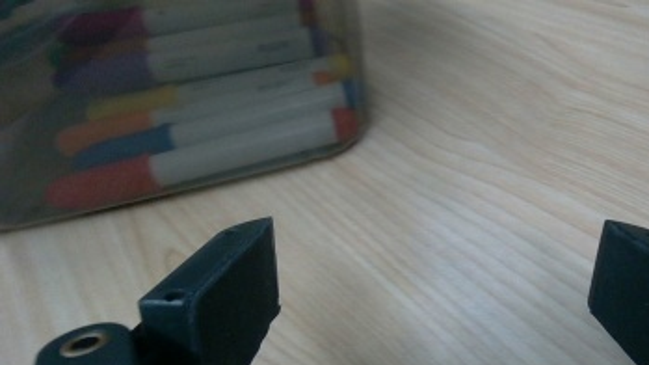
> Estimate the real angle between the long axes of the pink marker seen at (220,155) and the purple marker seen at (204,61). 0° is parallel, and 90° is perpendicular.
3 degrees
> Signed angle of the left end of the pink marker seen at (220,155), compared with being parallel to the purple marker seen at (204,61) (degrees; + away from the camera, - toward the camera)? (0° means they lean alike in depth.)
1
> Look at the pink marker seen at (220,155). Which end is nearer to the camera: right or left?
the right end
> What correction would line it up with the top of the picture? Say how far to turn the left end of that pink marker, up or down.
turn it 15 degrees up
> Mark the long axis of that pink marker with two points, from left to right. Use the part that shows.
(47,201) and (357,119)
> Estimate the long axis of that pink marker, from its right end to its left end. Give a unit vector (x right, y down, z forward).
[-0.96, 0.27, 0.08]
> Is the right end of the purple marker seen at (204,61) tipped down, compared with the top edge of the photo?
no
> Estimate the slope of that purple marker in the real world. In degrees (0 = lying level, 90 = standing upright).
2 degrees
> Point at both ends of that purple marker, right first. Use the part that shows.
(326,38) and (58,89)
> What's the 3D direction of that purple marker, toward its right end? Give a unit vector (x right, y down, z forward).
[0.97, -0.22, -0.06]
